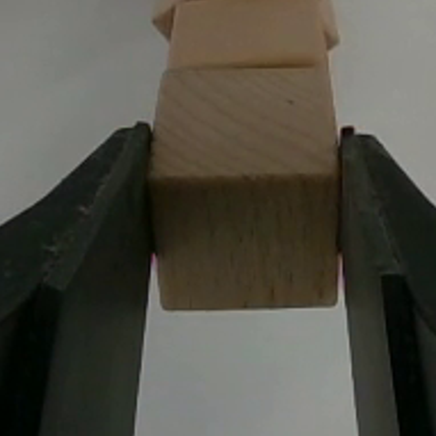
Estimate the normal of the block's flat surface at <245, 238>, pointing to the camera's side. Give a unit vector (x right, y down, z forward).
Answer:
[-0.07, 0.66, -0.75]
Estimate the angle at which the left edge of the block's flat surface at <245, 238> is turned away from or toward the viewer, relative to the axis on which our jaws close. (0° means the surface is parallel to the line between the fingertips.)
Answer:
Away by 1°
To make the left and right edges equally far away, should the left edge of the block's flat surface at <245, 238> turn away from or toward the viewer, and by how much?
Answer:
Turn it toward the viewer by 3°
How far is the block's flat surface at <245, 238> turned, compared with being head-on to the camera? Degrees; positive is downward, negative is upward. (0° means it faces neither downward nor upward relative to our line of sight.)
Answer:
43
